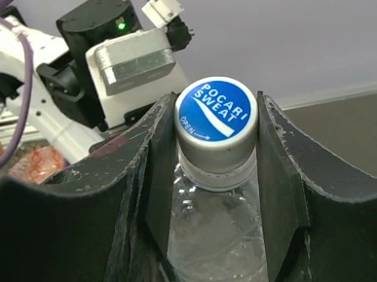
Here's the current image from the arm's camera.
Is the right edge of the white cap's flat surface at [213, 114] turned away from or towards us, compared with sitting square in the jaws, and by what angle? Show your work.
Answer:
Normal (right, down, forward): [-0.12, -0.51, -0.85]
Line between the fingertips: [1.00, 0.02, -0.08]
Result: Towards us by 3°
